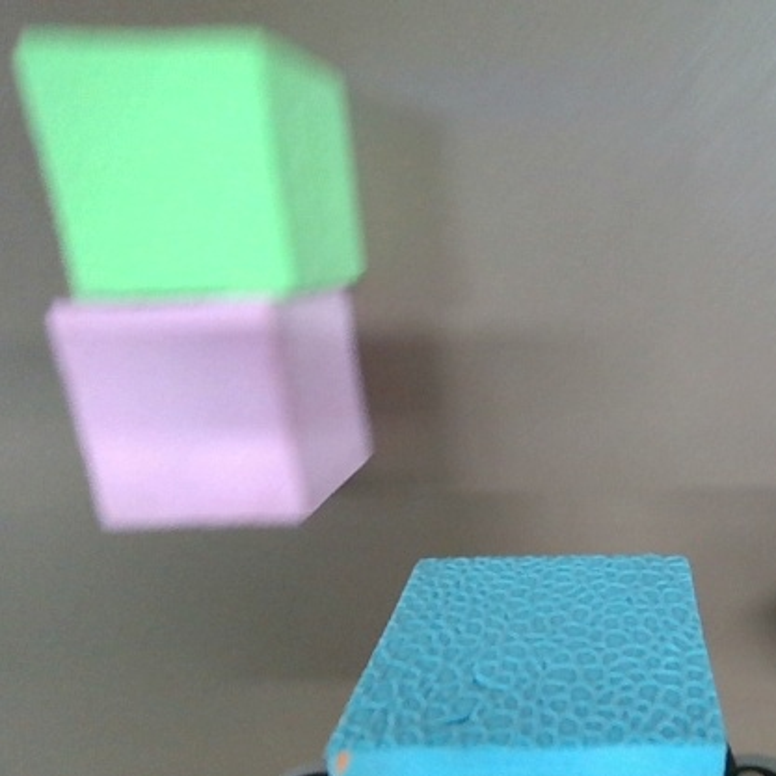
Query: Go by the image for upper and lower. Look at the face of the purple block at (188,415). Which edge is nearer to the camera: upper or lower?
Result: The upper edge.
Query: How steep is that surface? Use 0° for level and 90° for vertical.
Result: 2 degrees.
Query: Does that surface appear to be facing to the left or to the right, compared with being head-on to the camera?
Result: To the left.
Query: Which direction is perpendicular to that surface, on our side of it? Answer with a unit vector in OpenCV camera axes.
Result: x=-0.25, y=0.24, z=-0.94
